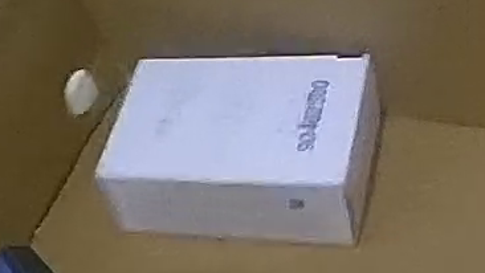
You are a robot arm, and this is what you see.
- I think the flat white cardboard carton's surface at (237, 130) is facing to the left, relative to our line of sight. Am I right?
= Yep
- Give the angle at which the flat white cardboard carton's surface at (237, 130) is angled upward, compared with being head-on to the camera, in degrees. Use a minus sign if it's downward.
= 41
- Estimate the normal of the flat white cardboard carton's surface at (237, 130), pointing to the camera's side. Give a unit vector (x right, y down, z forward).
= (-0.24, -0.62, -0.74)
